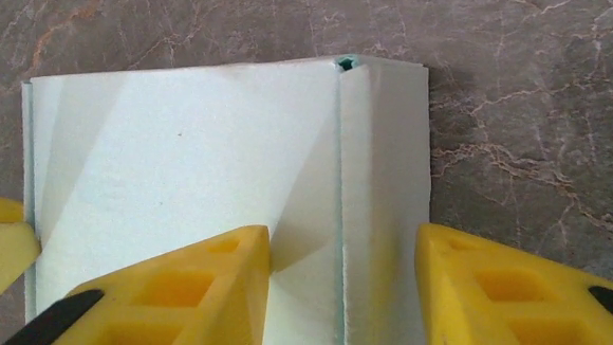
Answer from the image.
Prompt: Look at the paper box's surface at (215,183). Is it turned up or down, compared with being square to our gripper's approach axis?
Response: Up

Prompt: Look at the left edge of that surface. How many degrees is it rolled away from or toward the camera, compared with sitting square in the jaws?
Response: 31° away

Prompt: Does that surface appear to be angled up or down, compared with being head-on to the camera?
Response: Down

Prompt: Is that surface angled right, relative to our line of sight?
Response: Nope

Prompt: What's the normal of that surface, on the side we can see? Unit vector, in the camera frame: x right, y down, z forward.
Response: x=-0.59, y=0.16, z=-0.79

